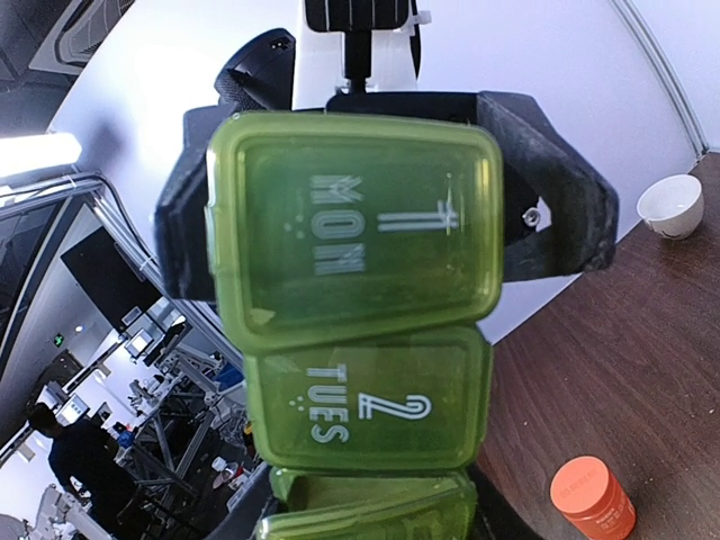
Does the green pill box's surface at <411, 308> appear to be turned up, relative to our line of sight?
No
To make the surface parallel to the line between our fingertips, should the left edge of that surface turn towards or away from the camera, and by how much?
Turn it 4° away from the camera
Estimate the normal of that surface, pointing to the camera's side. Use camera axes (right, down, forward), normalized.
x=0.05, y=0.18, z=-0.98
